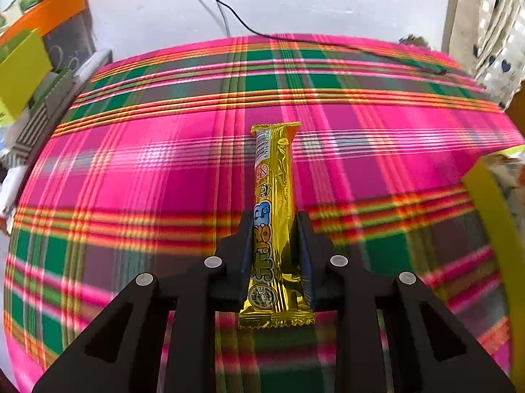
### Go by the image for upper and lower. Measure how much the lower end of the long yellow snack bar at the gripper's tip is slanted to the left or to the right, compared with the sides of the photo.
1 degree to the right.

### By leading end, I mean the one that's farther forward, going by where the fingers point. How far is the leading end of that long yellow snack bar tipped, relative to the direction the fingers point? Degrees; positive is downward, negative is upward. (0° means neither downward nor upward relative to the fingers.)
-41

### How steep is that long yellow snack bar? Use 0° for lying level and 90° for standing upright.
5 degrees.

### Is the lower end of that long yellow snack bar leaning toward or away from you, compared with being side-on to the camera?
Toward me.

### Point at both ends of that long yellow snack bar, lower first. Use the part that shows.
276,328 and 272,122

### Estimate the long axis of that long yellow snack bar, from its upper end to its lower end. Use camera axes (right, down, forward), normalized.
x=-0.01, y=0.91, z=-0.42

